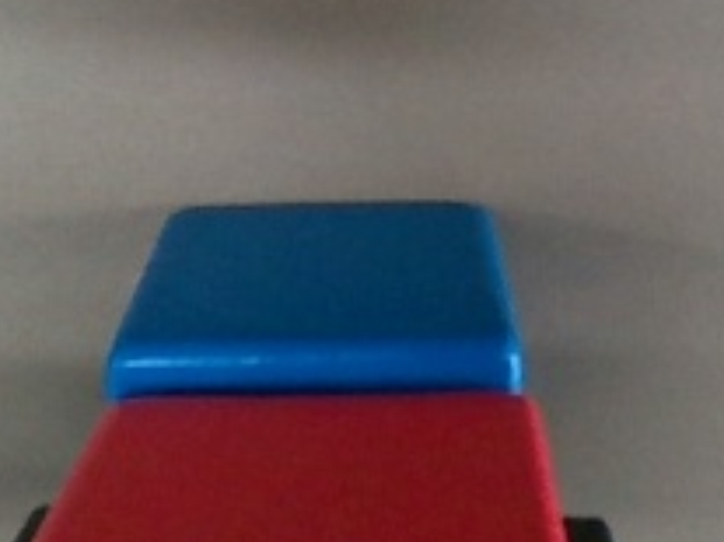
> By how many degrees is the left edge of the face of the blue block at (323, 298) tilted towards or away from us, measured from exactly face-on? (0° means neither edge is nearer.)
away from us by 2°
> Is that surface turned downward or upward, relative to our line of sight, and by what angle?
upward by 66°
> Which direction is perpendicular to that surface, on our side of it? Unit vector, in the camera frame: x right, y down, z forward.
(0.00, -0.92, -0.39)
